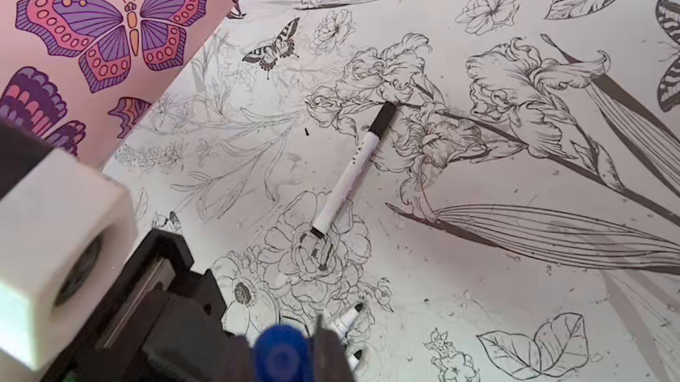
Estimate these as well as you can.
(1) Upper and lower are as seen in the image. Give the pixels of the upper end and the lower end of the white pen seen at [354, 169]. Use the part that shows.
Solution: [393, 103] and [314, 236]
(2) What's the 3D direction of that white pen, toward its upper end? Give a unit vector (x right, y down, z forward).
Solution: (0.53, -0.83, 0.16)
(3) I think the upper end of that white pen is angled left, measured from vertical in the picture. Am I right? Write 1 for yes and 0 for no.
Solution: 0
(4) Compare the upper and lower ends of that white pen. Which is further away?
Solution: Upper
